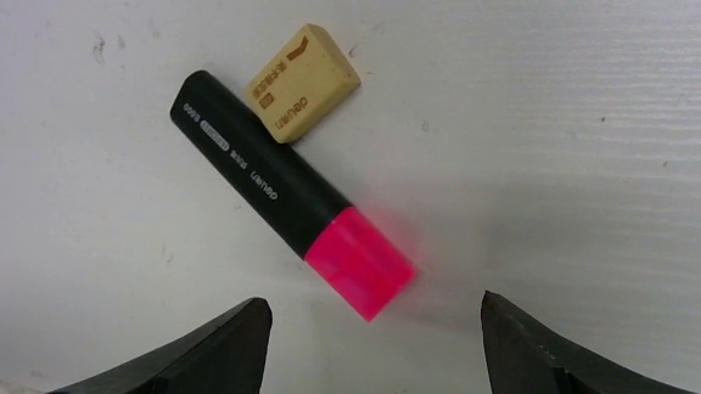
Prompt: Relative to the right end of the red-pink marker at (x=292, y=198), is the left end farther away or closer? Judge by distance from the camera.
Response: Farther away.

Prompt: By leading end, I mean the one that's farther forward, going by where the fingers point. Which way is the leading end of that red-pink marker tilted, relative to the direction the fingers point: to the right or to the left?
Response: Left.

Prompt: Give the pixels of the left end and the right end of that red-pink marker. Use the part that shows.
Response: (x=178, y=87) and (x=393, y=298)

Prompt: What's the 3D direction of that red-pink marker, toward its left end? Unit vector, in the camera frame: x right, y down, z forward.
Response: [-0.70, -0.67, 0.23]

